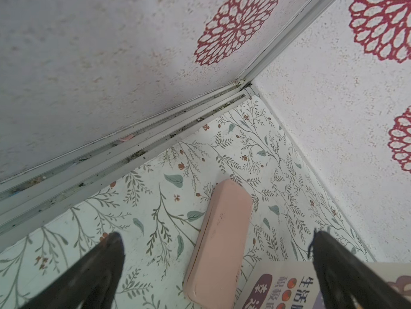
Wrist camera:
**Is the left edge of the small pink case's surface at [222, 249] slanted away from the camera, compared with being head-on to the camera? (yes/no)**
No.

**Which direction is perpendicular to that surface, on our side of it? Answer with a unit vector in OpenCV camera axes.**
x=0.49, y=-0.34, z=-0.80

